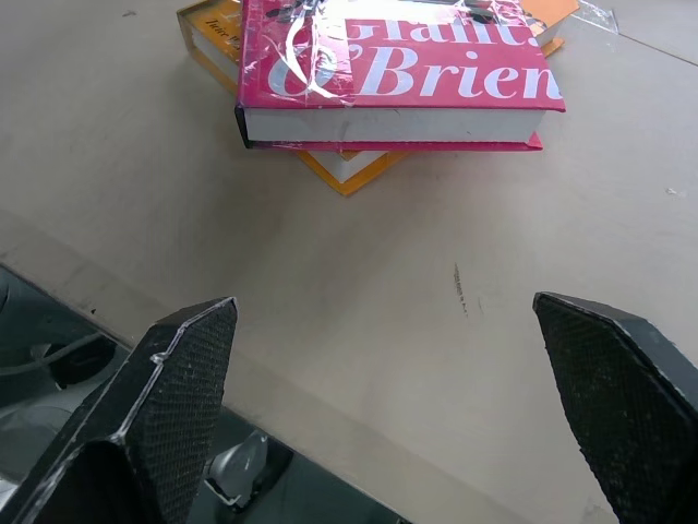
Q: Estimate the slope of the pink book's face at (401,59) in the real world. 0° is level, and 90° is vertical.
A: 2 degrees
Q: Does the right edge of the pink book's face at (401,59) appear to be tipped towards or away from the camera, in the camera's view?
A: away
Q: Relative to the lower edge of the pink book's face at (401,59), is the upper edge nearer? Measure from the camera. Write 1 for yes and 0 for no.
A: 0
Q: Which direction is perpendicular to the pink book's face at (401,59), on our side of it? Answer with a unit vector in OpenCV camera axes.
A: (0.09, -0.47, -0.88)
